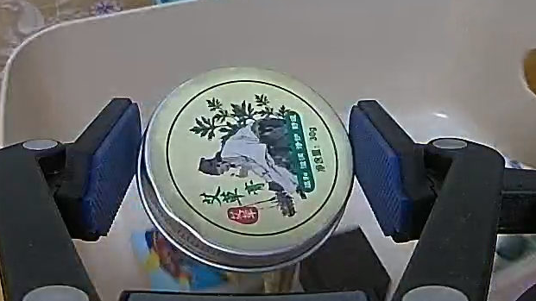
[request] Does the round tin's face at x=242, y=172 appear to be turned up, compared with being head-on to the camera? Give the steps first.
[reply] Normal (right, down, forward): (0.10, -0.43, -0.89)
Result: yes
